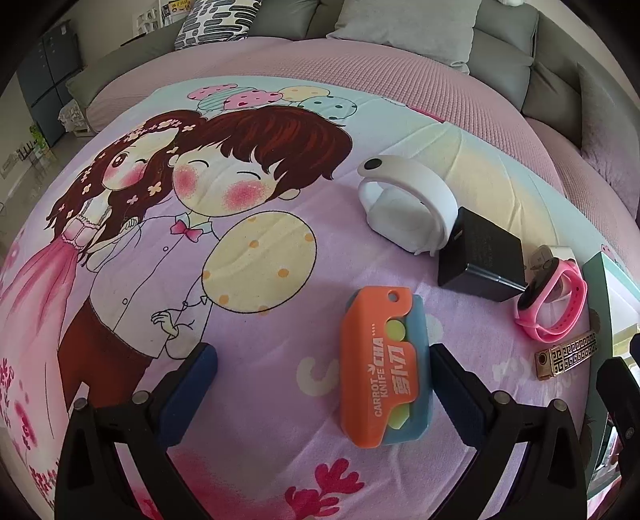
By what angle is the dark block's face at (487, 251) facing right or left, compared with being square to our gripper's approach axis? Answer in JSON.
{"direction": "right", "degrees": 6}
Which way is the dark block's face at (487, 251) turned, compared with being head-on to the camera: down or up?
up
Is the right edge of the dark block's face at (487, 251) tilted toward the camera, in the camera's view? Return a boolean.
false
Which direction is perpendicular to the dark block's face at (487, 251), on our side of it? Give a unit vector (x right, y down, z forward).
x=0.10, y=-0.38, z=-0.92
